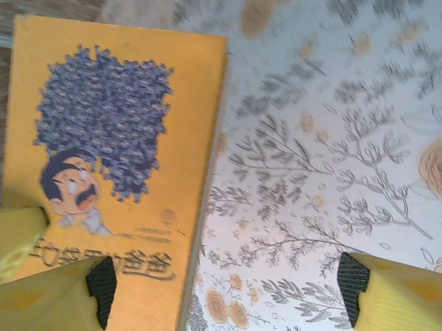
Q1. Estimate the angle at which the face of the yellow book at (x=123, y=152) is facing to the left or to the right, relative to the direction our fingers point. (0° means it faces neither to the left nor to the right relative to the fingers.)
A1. Left by 12°

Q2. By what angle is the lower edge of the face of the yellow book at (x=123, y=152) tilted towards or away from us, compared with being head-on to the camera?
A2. 0°

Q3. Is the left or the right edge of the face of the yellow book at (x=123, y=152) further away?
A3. Left

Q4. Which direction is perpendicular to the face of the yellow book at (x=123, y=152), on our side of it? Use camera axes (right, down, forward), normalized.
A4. [-0.20, 0.04, -0.98]

